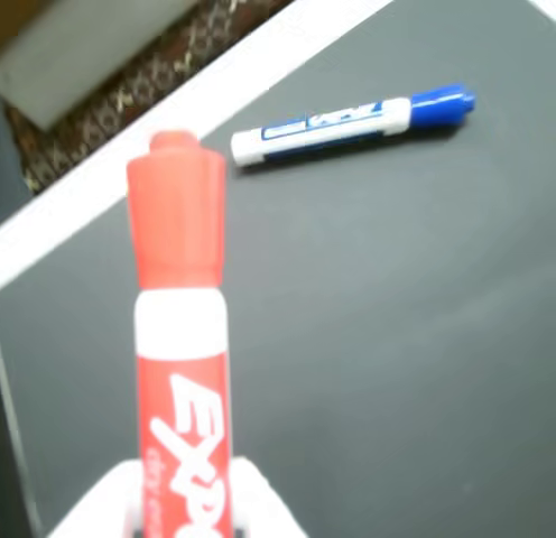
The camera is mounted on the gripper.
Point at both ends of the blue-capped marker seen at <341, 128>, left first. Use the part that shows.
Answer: <231, 152> and <474, 100>
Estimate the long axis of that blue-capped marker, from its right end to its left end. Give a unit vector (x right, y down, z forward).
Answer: (-0.96, 0.06, 0.29)
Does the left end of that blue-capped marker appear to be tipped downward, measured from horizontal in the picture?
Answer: yes
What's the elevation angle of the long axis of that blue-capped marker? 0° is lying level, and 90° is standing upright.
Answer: 2°
